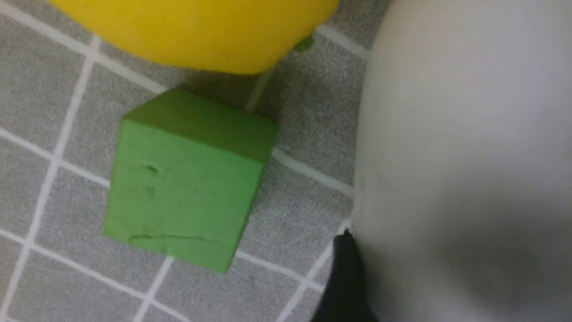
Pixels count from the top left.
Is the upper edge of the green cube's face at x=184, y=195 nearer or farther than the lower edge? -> Nearer.
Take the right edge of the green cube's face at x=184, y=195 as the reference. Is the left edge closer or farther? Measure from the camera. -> Farther.
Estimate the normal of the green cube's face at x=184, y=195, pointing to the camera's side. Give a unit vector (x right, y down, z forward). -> (-0.08, 0.36, -0.93)
